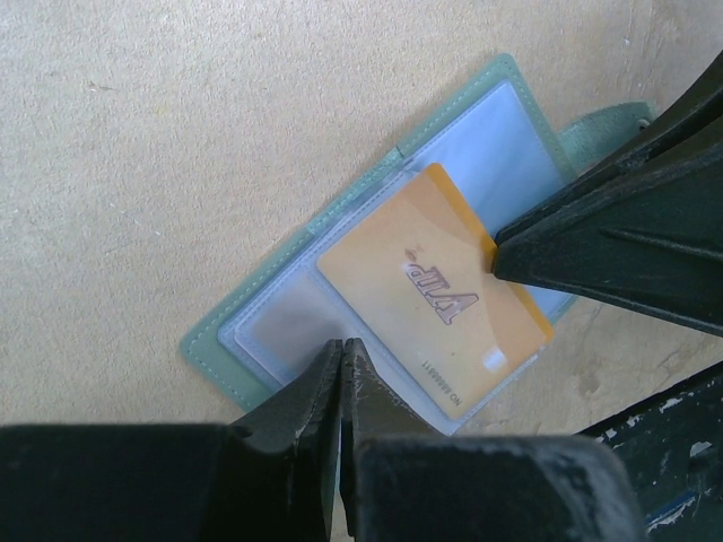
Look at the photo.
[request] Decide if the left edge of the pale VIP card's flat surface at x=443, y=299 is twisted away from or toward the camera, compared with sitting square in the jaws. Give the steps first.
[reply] Normal (right, down, forward): (0.21, 0.21, -0.95)
Line between the fingertips: (1.00, 0.00, 0.00)
Result: Toward the camera.
